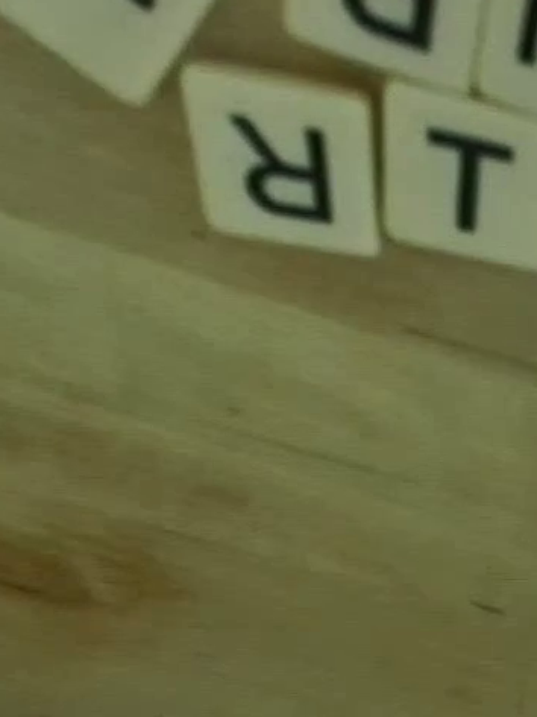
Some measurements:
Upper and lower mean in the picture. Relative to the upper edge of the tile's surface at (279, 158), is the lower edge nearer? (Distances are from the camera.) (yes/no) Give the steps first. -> Normal (right, down, forward): [-0.31, 0.57, -0.76]
Result: no
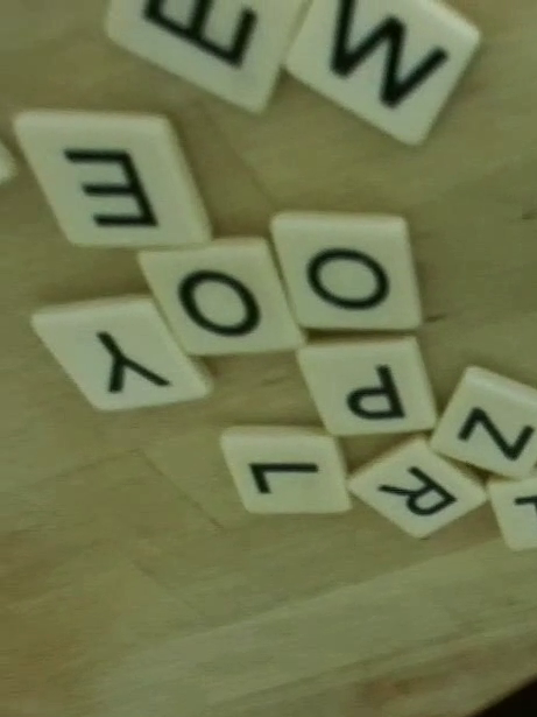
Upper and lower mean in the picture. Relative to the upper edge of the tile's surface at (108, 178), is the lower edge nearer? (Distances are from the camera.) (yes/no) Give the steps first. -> Normal (right, down, forward): [-0.29, 0.57, -0.77]
Result: no
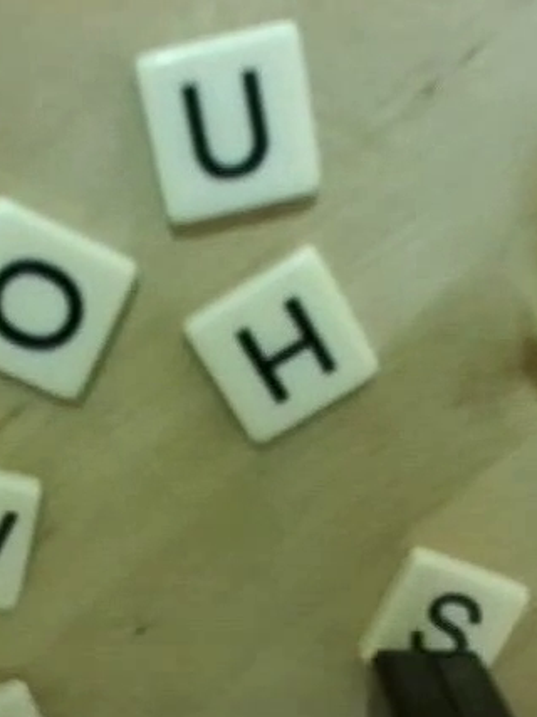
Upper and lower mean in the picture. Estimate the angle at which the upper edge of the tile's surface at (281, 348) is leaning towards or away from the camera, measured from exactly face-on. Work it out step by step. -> Normal (right, down, forward): [0.15, 0.30, -0.94]
Result: towards by 17°
